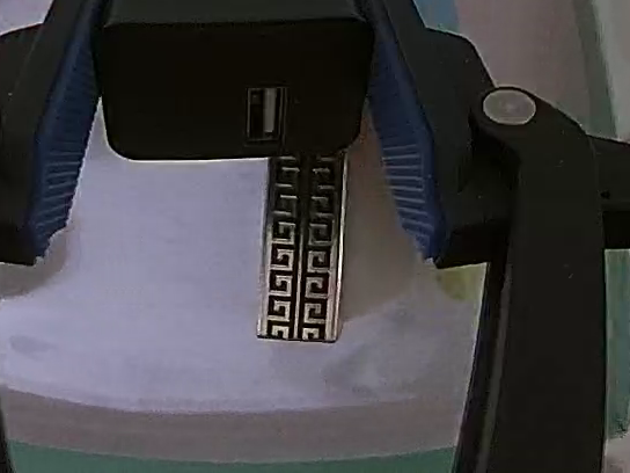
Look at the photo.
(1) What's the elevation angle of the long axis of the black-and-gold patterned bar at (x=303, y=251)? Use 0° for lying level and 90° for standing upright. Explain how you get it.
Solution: Ends: lower (x=300, y=344); upper (x=305, y=158)
Axis, upper to lower (right, down, forward): [-0.01, 0.98, 0.21]
Up: [-0.11, 0.21, -0.97]
Result: 0 degrees
